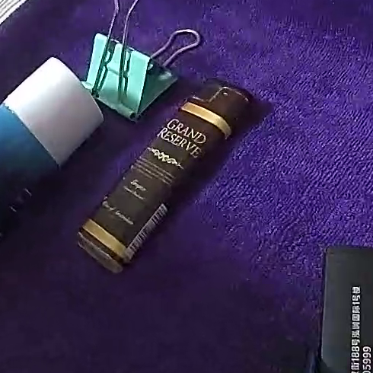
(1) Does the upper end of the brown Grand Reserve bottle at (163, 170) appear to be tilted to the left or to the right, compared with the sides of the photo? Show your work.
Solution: Ends: upper (235, 81); lower (98, 263)
Result: to the right
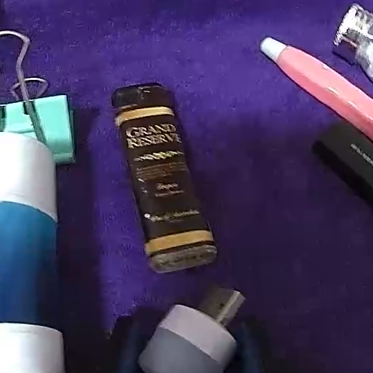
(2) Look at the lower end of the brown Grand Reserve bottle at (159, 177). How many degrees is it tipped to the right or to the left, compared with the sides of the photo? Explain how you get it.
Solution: Ends: lower (183, 270); upper (135, 84)
Result: 15° to the right
